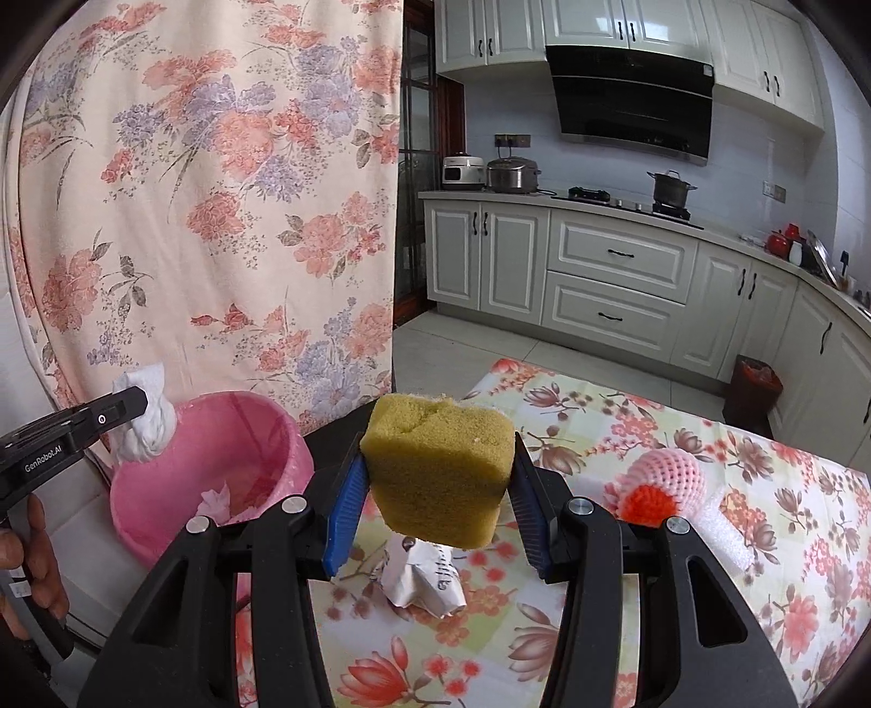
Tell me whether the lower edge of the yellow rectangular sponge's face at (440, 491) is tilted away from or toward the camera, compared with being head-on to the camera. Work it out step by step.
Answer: Normal (right, down, forward): (-0.26, 0.53, -0.81)
Result: Away.
